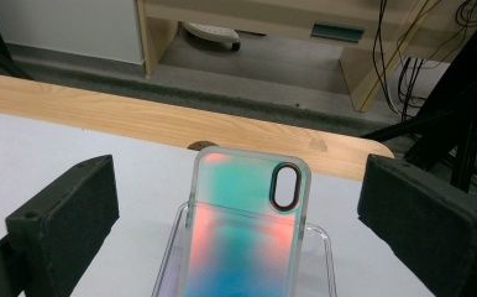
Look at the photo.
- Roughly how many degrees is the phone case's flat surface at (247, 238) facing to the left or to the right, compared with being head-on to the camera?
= Right by 7°
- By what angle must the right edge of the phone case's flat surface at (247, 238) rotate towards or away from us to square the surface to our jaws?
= 0°
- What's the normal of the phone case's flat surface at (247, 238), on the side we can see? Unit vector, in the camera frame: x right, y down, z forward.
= [0.09, -0.20, -0.98]
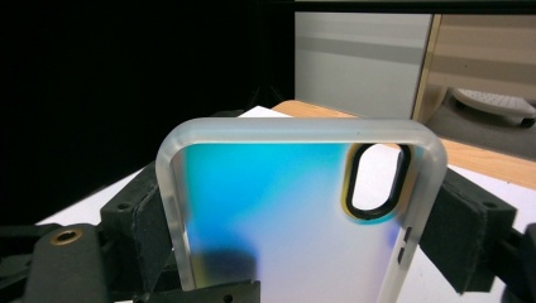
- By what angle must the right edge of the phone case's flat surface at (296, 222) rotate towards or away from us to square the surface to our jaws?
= Turn it towards us by 3°
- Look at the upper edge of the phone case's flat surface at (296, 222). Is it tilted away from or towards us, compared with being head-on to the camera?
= Towards
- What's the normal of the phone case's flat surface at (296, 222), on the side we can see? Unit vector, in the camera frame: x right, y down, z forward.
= [0.05, 0.43, -0.90]
